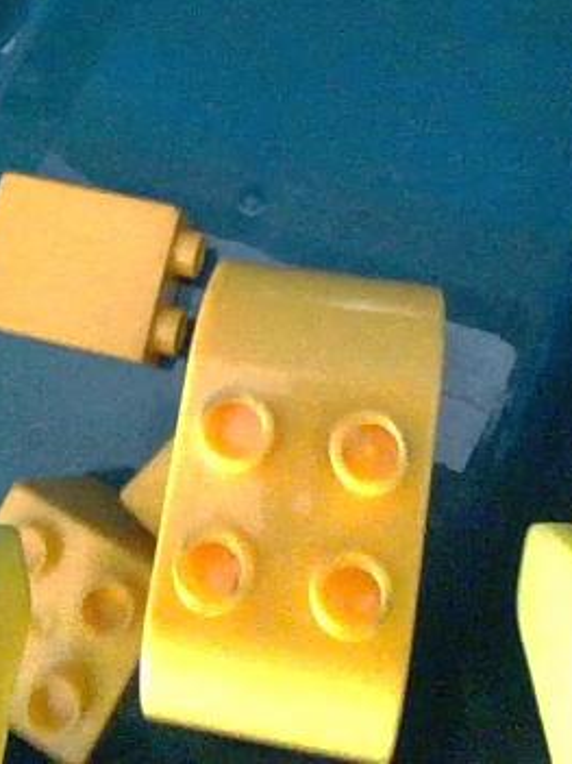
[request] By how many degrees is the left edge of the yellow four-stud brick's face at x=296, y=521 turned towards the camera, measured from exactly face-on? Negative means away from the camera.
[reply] -4
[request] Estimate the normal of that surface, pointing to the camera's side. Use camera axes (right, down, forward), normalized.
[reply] [-0.09, -0.06, -0.99]
